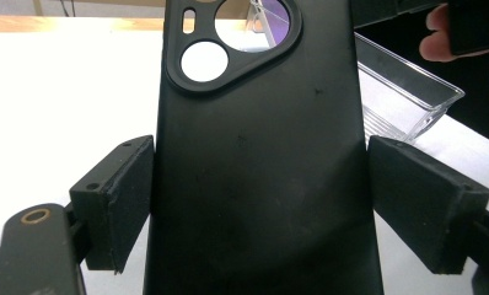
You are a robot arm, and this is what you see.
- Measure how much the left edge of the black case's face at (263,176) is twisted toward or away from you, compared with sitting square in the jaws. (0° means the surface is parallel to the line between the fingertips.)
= 1 degree away from me
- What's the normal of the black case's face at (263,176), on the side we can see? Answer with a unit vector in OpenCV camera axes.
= x=0.02, y=-0.23, z=-0.97
